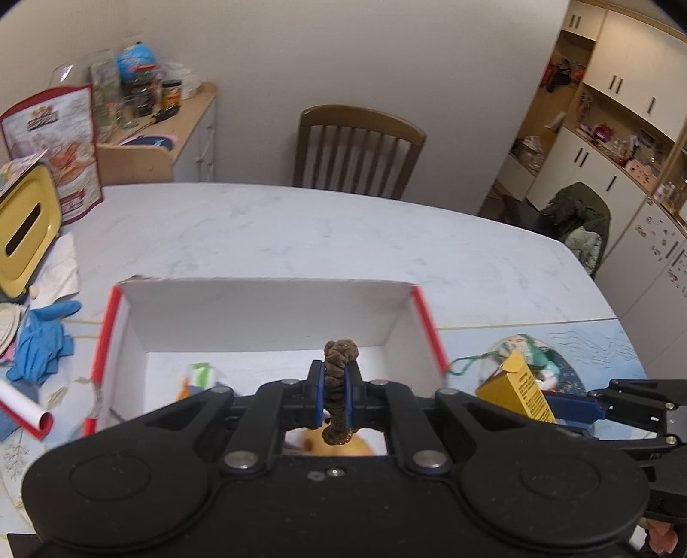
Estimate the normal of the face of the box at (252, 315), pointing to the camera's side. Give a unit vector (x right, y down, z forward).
(0.21, 0.69, -0.69)
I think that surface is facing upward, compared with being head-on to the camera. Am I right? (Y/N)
N
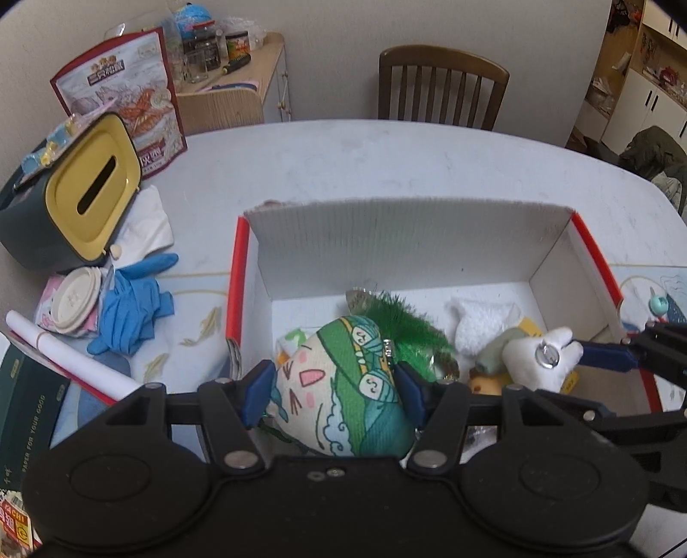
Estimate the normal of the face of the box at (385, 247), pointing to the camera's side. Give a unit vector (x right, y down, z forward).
(0.10, 0.78, -0.62)
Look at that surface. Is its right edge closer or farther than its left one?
Farther.
